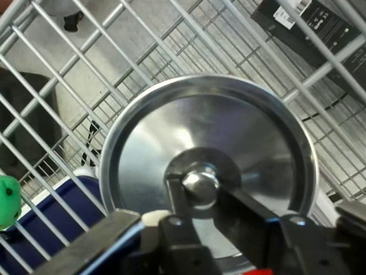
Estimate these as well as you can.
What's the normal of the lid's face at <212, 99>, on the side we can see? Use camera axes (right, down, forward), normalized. (0.00, 0.15, -0.99)
